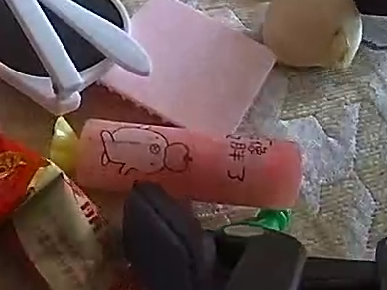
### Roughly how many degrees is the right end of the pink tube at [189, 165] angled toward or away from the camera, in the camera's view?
Away by 3 degrees

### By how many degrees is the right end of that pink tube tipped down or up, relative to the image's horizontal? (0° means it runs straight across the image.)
Down by 10 degrees

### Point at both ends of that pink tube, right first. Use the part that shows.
[300, 183] and [77, 145]

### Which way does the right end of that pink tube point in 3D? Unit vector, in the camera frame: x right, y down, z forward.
x=0.98, y=0.18, z=0.06

